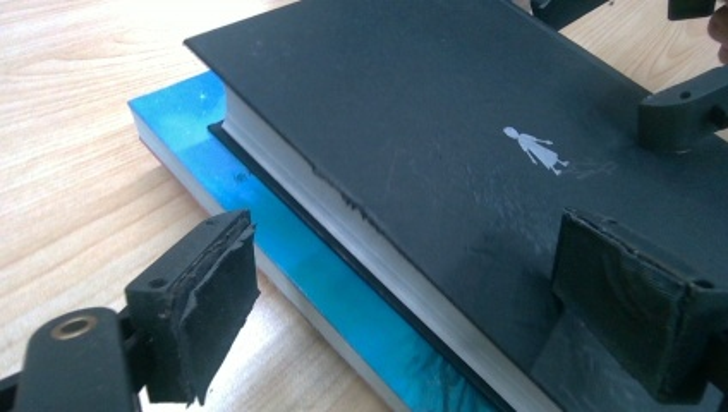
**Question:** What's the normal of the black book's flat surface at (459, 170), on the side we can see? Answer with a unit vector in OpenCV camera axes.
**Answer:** [0.19, -0.50, -0.84]

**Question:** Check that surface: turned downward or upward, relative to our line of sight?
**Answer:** upward

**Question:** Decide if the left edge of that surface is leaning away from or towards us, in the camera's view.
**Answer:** towards us

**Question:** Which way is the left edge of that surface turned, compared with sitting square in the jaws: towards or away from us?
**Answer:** towards us

